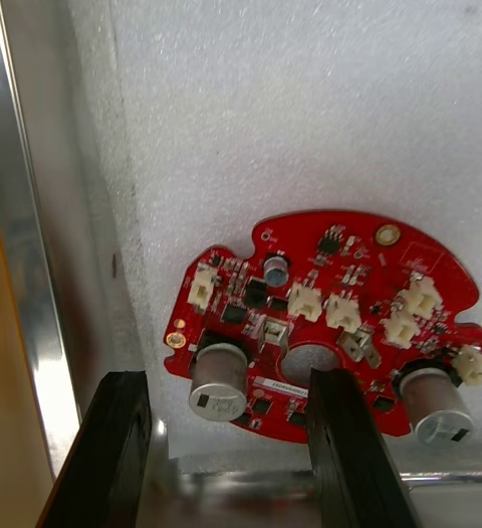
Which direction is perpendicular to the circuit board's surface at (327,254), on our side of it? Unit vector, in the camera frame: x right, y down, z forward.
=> (-0.05, 0.54, -0.84)
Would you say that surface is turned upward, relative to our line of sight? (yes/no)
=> No
